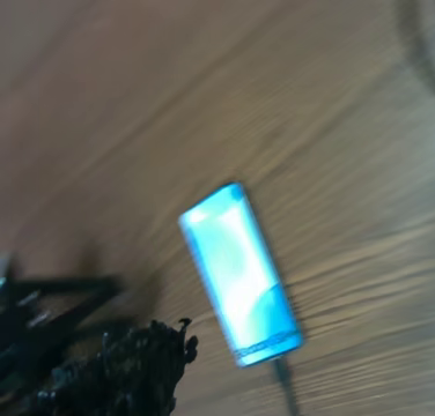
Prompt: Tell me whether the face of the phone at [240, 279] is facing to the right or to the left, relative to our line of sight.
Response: To the left

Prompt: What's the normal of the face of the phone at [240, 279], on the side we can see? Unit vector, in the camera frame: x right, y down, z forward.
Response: [-0.71, 0.07, -0.70]

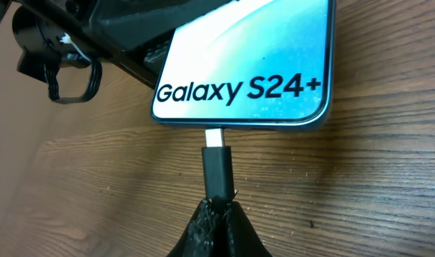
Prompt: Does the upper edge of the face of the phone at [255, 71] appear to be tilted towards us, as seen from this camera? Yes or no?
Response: No

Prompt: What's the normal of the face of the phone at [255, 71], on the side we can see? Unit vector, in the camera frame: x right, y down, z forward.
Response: [-0.44, -0.32, -0.84]

